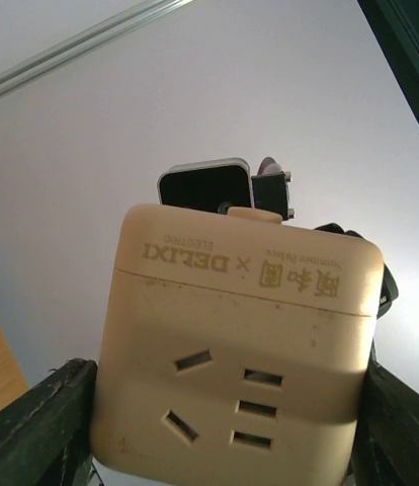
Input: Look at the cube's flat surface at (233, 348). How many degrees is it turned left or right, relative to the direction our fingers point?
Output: 4 degrees left
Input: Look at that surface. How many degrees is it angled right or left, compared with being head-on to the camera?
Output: 2 degrees left
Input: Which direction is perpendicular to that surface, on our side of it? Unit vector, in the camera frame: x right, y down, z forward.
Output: [-0.10, -0.04, -0.99]
